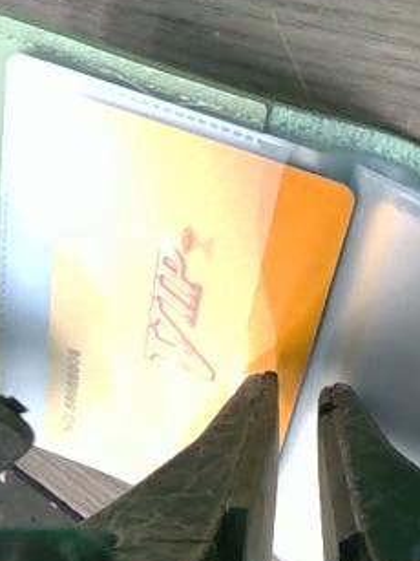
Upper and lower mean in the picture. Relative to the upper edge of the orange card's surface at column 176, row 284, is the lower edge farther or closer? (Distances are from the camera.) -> Farther.
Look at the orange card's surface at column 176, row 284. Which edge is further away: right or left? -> Left.
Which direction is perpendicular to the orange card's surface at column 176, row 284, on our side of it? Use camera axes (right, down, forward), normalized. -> [-0.41, 0.40, -0.82]
